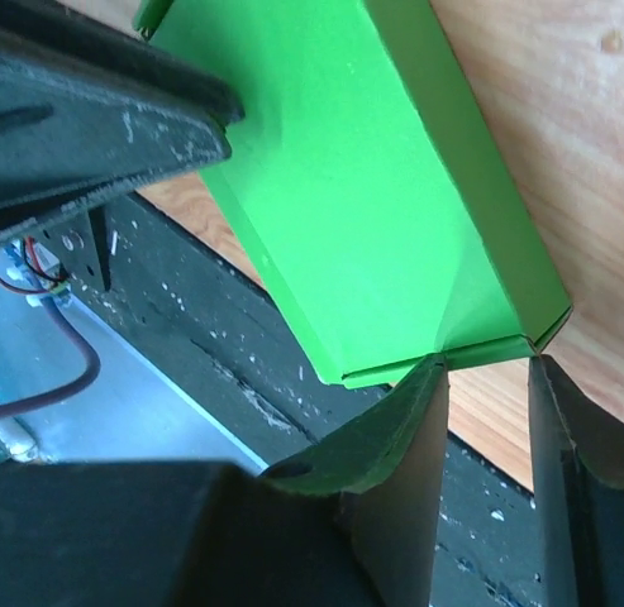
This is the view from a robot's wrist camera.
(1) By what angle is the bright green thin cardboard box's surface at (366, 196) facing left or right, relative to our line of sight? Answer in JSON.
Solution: {"direction": "left", "degrees": 45}
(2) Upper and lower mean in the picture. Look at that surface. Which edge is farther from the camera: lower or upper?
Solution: lower
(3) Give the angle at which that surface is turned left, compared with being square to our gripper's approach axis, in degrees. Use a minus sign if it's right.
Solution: 32
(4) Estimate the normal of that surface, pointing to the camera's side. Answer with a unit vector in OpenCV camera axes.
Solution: x=-0.71, y=0.44, z=-0.54
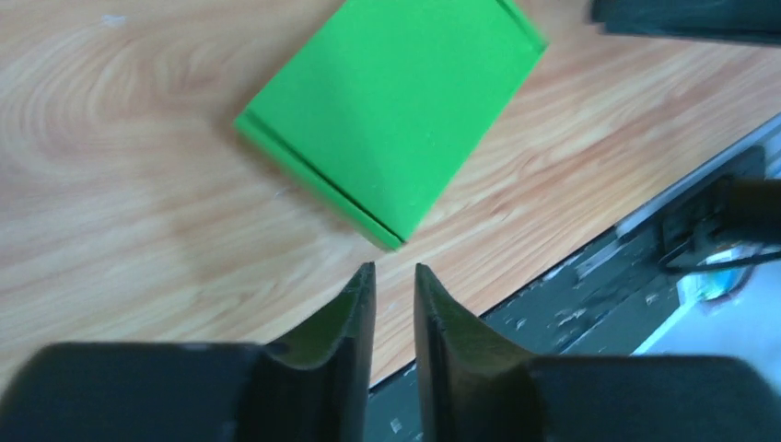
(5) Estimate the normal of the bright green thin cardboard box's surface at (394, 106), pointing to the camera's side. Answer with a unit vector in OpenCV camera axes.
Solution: x=0.33, y=-0.01, z=-0.95
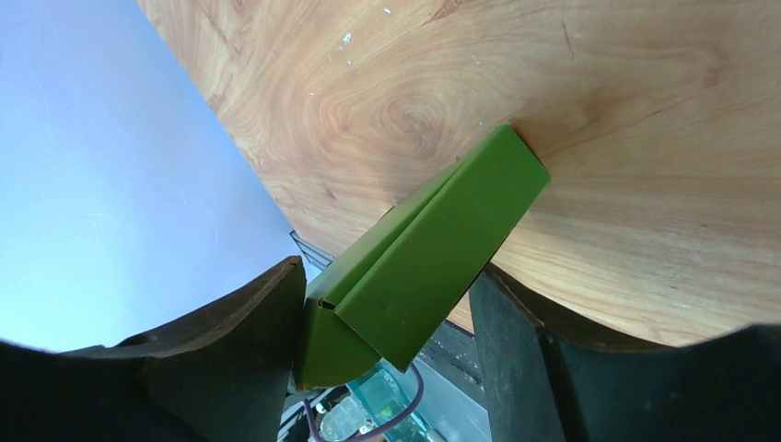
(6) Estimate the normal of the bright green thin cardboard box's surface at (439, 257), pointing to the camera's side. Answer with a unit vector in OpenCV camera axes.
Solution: x=0.27, y=-0.07, z=-0.96
